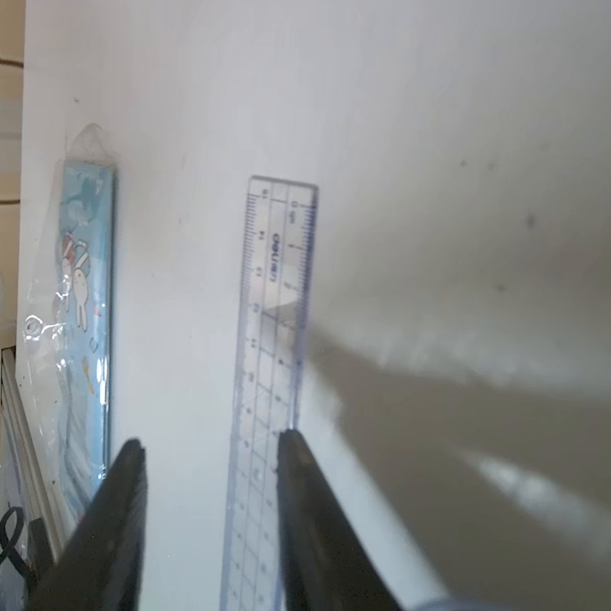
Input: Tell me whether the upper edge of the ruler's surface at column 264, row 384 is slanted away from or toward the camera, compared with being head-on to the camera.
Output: toward
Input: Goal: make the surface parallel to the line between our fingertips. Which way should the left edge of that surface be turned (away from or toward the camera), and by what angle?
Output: turn it 56 degrees toward the camera
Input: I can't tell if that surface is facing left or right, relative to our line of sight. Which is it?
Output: left
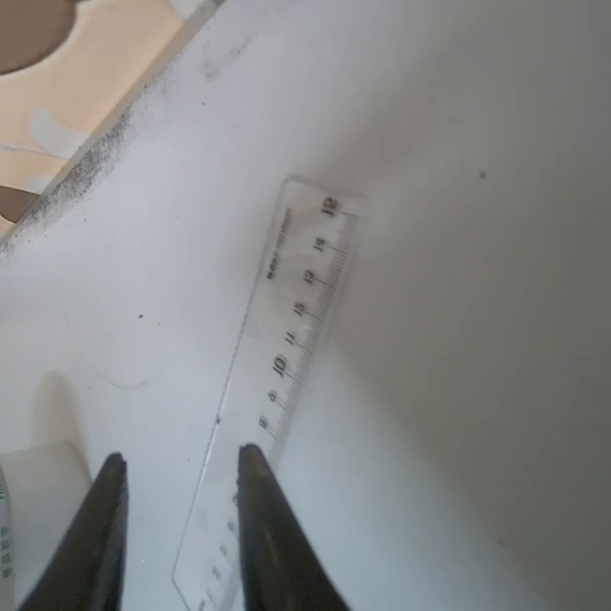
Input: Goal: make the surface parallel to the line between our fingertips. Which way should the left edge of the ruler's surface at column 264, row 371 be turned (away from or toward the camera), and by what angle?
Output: turn it 53 degrees toward the camera
